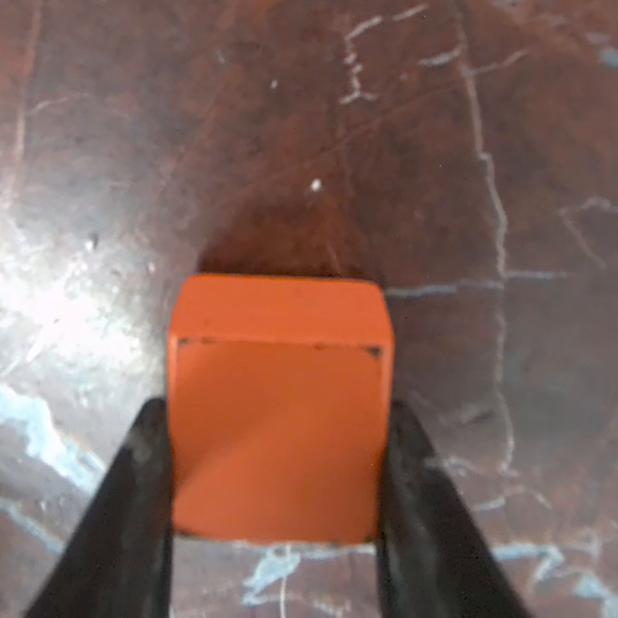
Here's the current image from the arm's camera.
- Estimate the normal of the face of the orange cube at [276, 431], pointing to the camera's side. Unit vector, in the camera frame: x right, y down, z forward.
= (0.04, 0.46, -0.89)
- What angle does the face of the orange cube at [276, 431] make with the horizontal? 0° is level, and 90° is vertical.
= 5°
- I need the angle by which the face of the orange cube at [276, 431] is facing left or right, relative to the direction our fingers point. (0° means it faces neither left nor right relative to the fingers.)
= 2° left
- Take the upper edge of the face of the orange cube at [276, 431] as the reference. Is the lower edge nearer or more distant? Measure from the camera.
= more distant
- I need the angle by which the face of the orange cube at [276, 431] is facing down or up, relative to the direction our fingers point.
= 19° up
